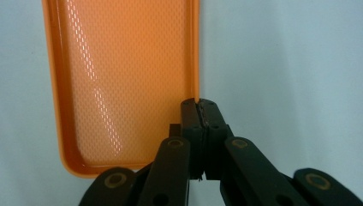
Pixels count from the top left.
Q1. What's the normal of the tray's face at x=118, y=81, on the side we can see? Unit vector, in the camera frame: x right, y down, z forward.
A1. x=0.11, y=0.14, z=-0.98

